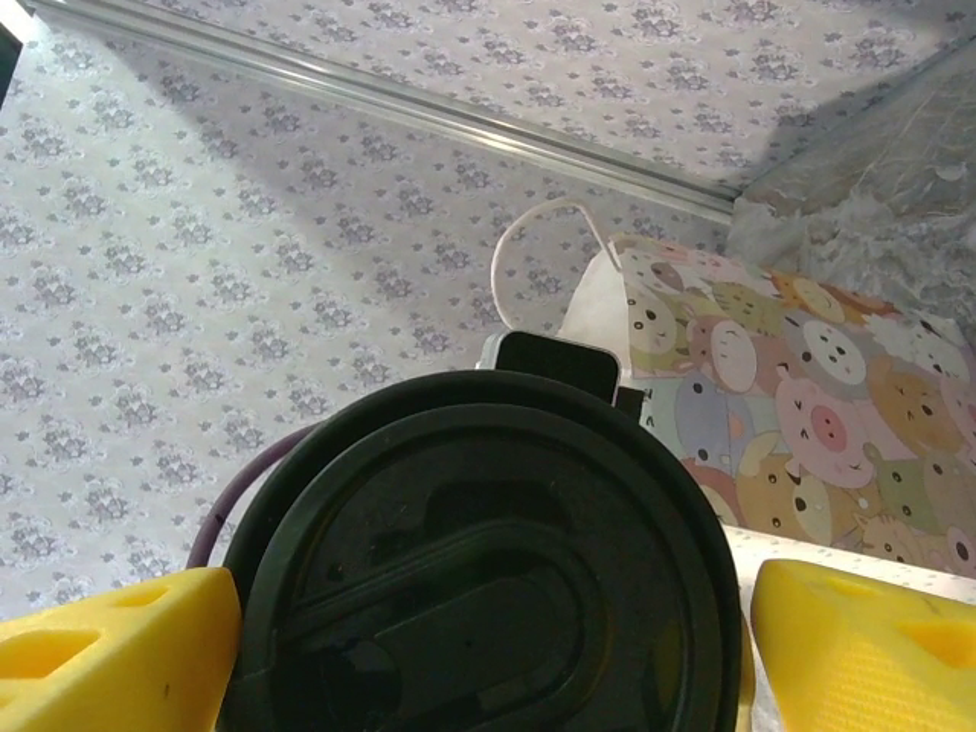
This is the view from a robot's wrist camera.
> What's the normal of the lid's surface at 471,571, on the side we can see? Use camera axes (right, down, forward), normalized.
[0.13, -0.21, -0.97]
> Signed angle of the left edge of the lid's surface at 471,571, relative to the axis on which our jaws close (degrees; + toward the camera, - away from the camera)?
8
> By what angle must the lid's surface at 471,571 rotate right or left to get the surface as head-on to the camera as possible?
Turn it left by 6°.
